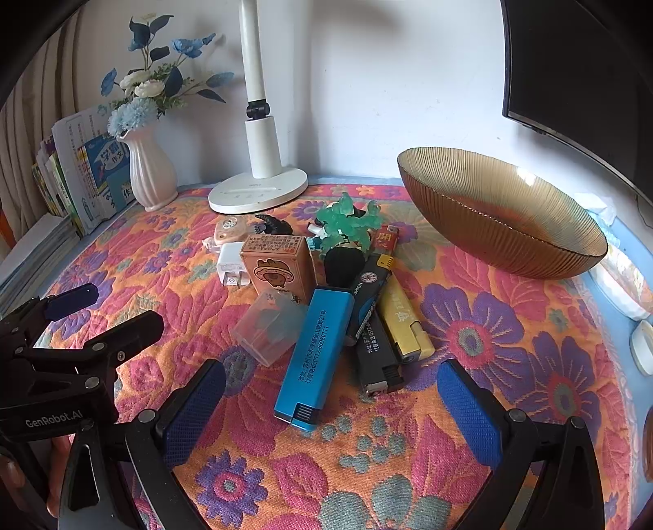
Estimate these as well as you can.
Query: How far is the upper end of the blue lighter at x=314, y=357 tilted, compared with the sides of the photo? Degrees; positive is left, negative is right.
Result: -17
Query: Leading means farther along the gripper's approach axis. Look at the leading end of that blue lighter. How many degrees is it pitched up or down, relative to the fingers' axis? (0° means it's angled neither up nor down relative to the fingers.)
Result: up by 51 degrees
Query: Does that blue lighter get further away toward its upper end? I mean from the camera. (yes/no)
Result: yes
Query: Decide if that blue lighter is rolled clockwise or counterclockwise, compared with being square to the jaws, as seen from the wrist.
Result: clockwise
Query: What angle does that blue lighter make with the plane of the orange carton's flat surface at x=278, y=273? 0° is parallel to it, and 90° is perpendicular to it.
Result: 76 degrees
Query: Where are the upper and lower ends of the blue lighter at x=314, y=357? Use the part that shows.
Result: x=336, y=287 and x=293, y=426
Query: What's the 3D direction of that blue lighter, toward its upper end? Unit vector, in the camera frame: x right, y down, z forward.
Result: (0.28, -0.83, 0.48)
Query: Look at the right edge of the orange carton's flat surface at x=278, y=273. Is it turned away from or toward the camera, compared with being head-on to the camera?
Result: toward the camera
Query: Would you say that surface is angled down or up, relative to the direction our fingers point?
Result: down
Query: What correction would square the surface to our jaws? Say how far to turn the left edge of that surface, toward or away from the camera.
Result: turn it toward the camera by 10 degrees
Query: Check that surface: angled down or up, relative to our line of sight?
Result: down
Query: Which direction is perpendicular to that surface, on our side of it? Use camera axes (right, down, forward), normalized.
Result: (-0.18, 0.71, -0.68)
